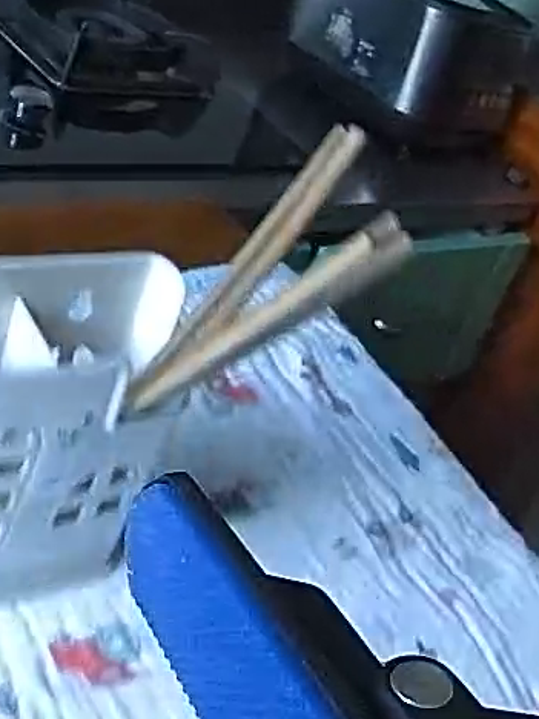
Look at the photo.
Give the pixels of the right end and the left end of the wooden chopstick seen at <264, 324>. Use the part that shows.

<405, 230> and <119, 411>

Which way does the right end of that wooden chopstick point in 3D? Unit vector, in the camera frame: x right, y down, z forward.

[0.78, -0.43, -0.46]

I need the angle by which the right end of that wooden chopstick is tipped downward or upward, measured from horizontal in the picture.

Up by 32°

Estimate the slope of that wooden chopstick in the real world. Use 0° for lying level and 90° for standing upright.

58°

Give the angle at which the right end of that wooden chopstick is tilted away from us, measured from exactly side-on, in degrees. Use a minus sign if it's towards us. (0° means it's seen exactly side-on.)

-28

